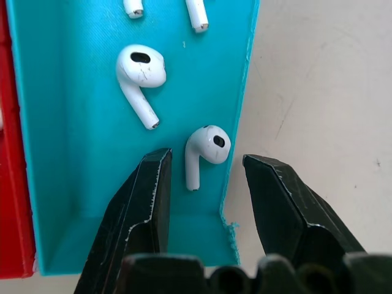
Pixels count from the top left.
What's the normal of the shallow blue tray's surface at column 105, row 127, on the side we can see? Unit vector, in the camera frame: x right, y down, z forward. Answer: [0.18, 0.27, -0.95]
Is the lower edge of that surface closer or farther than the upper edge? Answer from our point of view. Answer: Farther
